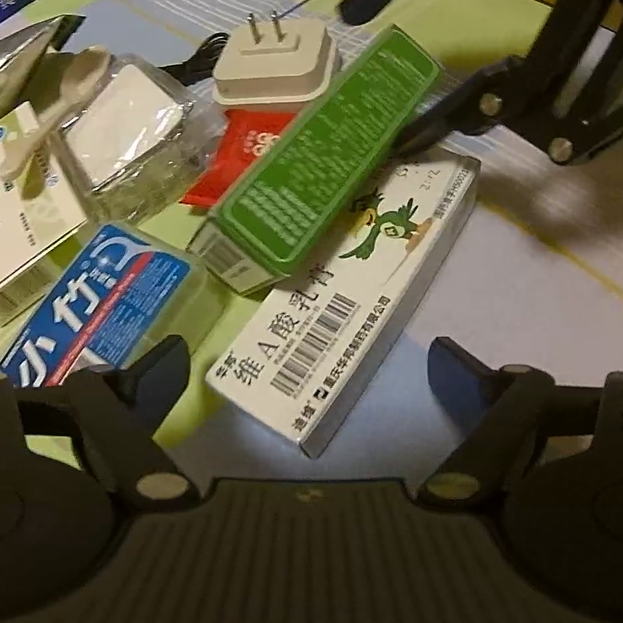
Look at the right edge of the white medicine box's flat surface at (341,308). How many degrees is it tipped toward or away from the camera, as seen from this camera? toward by 3°
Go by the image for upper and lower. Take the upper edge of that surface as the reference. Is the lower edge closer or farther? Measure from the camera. closer
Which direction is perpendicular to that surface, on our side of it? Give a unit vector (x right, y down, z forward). [-0.10, -0.42, -0.90]
